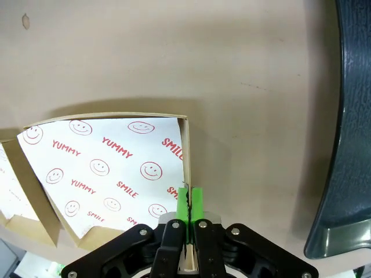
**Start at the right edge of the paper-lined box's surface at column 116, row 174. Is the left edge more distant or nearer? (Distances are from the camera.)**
more distant

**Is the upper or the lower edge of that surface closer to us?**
upper

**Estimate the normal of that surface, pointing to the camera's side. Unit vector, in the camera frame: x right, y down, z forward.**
(-0.10, 0.46, -0.88)

